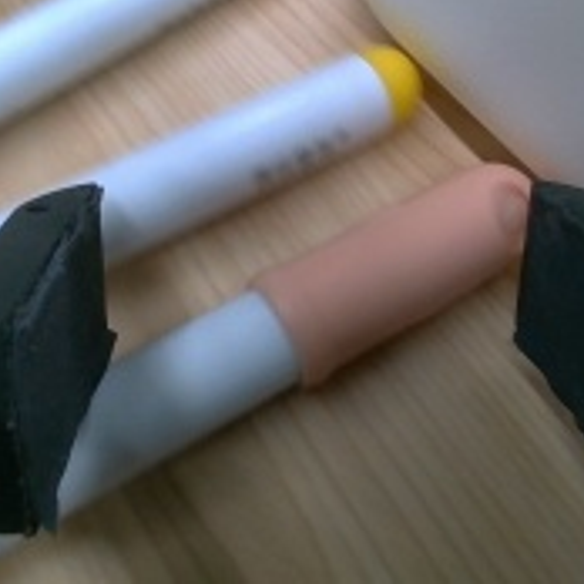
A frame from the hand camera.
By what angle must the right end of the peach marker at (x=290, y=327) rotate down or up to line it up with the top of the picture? turn it 29° down
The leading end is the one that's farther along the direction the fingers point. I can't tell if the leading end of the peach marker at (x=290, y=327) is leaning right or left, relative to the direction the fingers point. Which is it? right
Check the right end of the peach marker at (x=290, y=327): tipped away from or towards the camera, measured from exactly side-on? away
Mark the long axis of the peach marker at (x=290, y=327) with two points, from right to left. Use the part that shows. (x=533, y=189) and (x=40, y=468)
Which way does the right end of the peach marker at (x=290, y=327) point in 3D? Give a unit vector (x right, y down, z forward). x=0.84, y=-0.46, z=0.28
